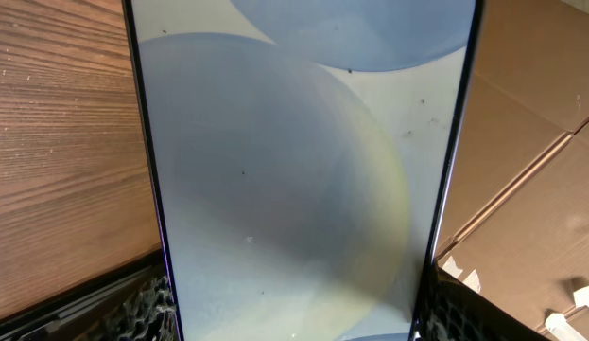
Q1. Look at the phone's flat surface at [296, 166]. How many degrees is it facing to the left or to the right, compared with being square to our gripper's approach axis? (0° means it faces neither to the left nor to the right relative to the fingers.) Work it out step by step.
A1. Normal (right, down, forward): x=-0.02, y=0.35, z=-0.94
Fingers: x=0.03, y=-0.44, z=0.90
Result: 0 deg.

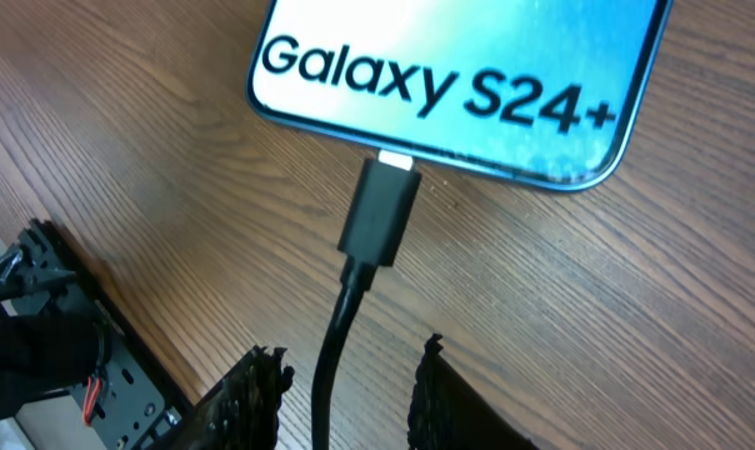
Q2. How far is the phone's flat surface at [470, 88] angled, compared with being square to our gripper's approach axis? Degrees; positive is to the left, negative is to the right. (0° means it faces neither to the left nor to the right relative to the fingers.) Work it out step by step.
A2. Normal (right, down, forward): x=-0.27, y=-0.10, z=-0.96
Fingers: x=-0.05, y=-0.42, z=0.91
Result: 22

